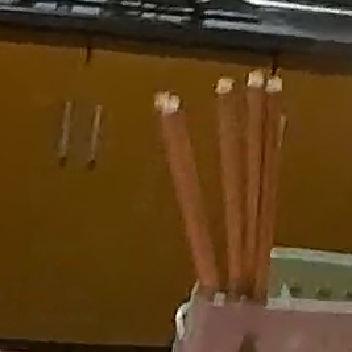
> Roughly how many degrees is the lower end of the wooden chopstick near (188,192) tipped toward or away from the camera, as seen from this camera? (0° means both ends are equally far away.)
39 degrees away from the camera
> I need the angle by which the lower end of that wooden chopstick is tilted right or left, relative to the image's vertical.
13 degrees right
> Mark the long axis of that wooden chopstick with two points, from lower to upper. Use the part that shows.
(210,294) and (165,91)
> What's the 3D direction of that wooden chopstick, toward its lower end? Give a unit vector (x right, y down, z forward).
x=0.19, y=0.78, z=0.60
